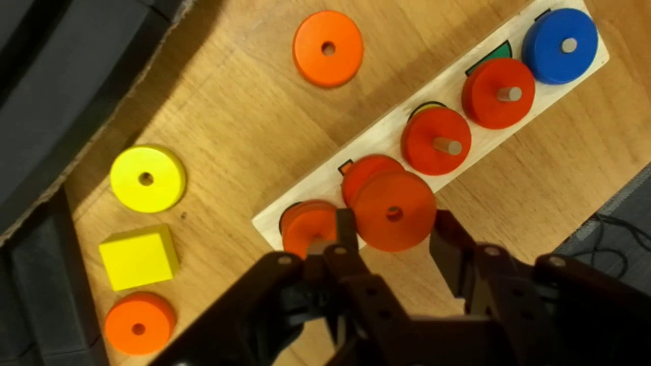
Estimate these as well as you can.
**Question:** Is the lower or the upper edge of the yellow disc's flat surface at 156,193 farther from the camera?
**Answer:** the lower edge

